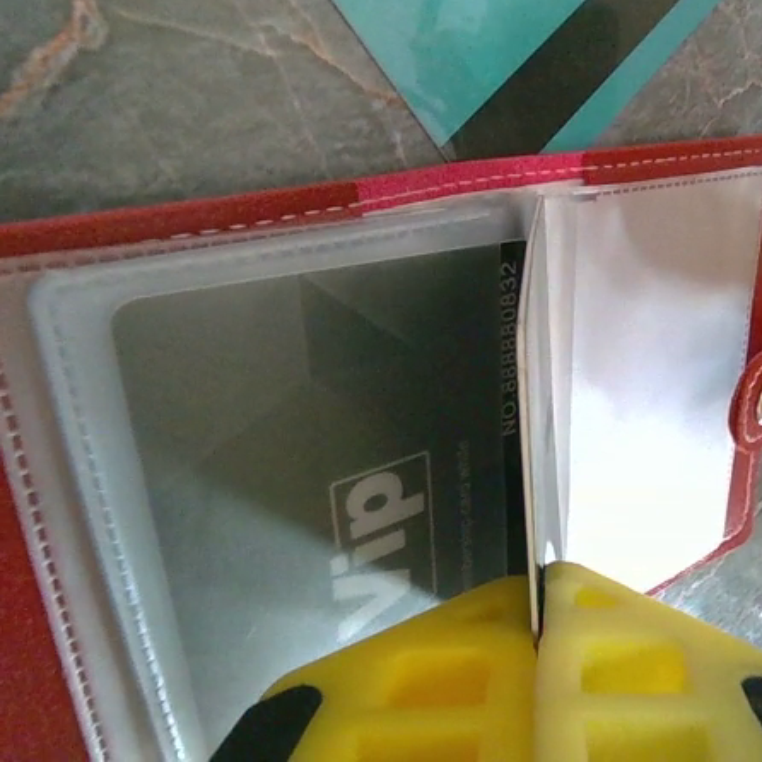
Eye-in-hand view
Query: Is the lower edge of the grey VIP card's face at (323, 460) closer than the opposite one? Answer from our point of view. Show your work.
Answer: Normal (right, down, forward): x=0.42, y=0.28, z=-0.86
Result: No
